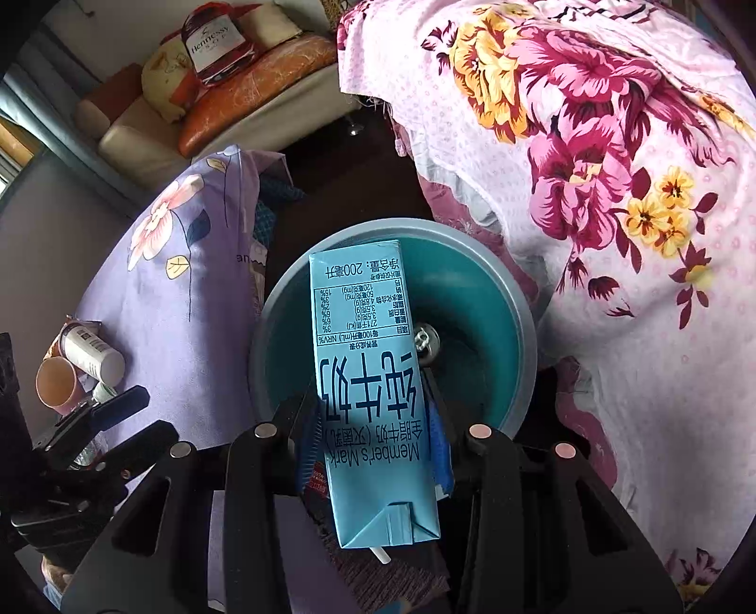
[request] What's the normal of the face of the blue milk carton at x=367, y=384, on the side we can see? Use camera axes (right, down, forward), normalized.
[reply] (-0.02, -0.29, -0.96)
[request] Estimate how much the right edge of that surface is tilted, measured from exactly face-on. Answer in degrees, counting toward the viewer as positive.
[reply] 3
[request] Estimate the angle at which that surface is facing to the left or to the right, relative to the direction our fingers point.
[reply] left by 3°
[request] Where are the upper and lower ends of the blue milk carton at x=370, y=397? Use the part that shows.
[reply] x=348, y=245 and x=394, y=546
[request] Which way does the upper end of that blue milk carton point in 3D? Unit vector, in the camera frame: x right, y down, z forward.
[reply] (-0.15, -0.95, 0.28)
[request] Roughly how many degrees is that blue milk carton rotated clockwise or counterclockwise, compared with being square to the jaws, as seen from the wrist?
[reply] CCW by 10°
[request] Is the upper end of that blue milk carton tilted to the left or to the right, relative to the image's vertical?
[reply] left
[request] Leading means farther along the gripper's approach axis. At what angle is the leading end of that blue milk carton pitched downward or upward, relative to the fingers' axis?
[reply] up by 58°
